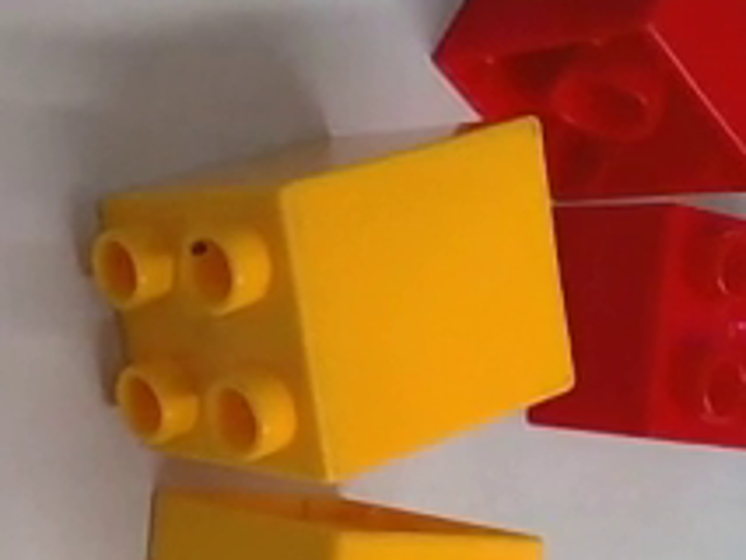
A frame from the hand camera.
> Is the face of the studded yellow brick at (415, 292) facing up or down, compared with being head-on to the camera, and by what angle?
2 deg down
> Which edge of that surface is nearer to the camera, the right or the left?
Left
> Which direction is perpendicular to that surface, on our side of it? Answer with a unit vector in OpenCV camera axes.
(0.70, 0.01, -0.71)
